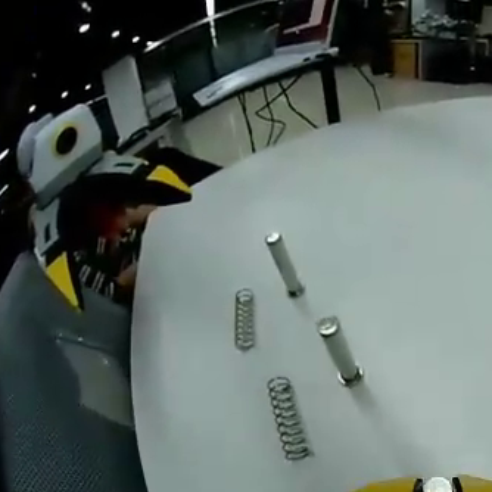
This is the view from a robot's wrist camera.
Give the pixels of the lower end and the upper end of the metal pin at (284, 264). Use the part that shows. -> (298, 295) and (271, 233)
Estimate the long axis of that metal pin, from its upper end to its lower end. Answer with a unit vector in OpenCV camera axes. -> (0.41, 0.75, 0.52)
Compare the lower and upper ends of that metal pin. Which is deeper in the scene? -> the lower end
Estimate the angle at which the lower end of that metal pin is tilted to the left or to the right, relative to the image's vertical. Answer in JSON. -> {"direction": "right", "degrees": 24}
